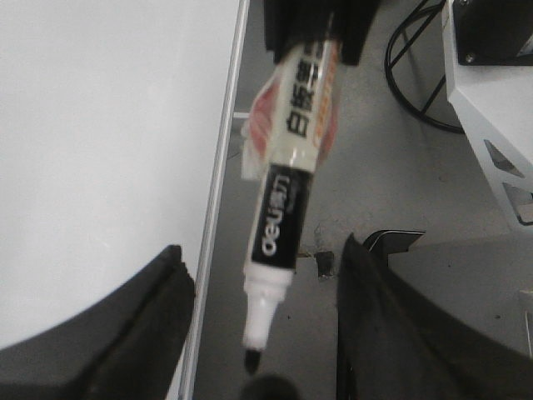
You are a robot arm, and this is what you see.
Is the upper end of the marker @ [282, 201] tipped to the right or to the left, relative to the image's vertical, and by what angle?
right by 12 deg
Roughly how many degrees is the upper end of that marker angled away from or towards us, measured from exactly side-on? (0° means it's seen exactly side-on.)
away by 2 deg
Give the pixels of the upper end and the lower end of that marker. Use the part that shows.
[319, 38] and [245, 371]
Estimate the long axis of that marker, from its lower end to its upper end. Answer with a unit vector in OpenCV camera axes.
[0.22, -0.98, 0.02]
